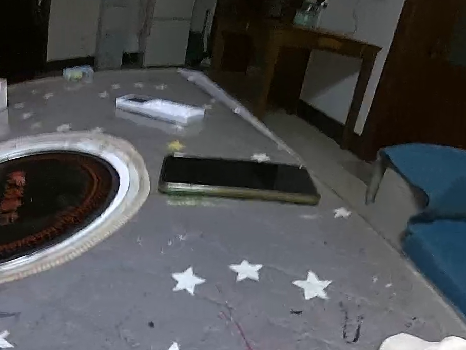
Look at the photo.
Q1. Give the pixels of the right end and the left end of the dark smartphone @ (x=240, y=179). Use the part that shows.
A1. (x=320, y=189) and (x=159, y=172)

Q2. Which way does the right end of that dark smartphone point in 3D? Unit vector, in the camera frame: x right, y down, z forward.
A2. (0.99, 0.12, 0.07)

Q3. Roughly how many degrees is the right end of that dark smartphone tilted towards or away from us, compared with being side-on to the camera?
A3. 5 deg away.

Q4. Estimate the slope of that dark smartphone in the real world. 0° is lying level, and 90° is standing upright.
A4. 1 deg.

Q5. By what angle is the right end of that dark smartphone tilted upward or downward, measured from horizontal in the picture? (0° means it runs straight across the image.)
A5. 6 deg down.

